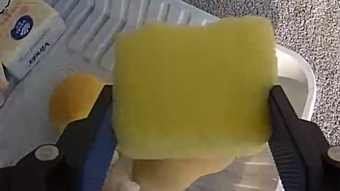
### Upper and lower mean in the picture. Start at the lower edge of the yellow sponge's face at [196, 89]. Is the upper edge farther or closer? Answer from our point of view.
farther

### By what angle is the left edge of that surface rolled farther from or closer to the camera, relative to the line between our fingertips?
2 deg closer

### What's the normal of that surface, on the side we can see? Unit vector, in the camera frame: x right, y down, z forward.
(-0.03, -0.30, -0.96)

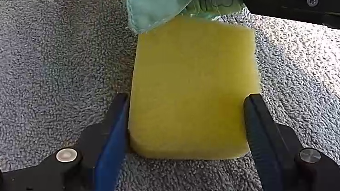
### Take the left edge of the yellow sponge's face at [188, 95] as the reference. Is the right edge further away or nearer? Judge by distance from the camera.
further away

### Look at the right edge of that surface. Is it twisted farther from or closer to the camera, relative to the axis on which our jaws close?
farther

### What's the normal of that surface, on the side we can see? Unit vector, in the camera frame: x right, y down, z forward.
(0.13, -0.36, -0.92)

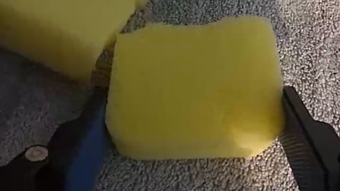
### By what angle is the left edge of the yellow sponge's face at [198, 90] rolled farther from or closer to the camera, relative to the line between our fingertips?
3 deg closer

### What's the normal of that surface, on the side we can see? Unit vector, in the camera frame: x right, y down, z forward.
(-0.01, -0.40, -0.92)

